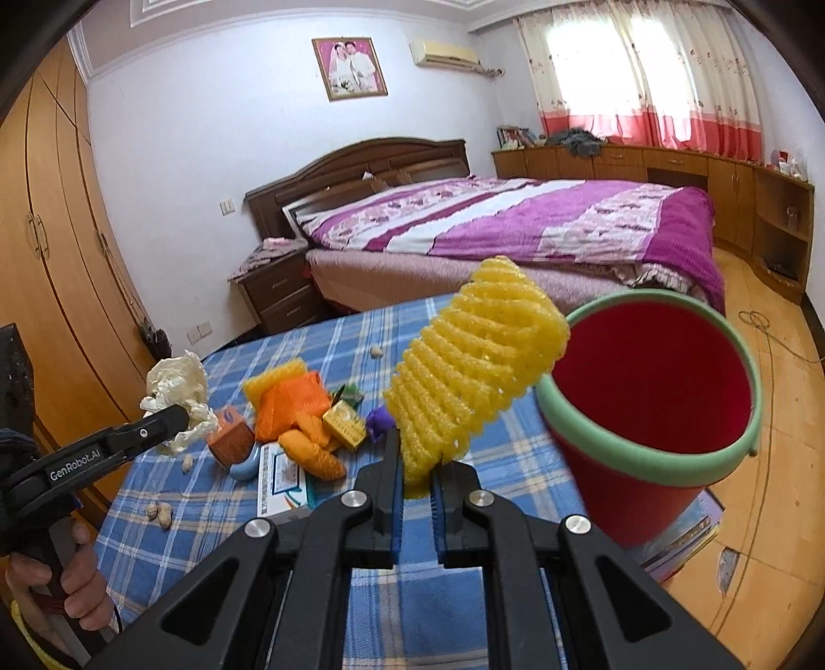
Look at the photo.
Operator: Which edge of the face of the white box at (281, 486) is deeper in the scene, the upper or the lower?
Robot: the upper edge
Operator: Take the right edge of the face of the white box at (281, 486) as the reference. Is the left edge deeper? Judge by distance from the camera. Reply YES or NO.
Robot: YES
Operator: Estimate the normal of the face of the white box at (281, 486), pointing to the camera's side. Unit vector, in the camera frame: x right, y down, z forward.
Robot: [-0.25, -0.84, -0.49]
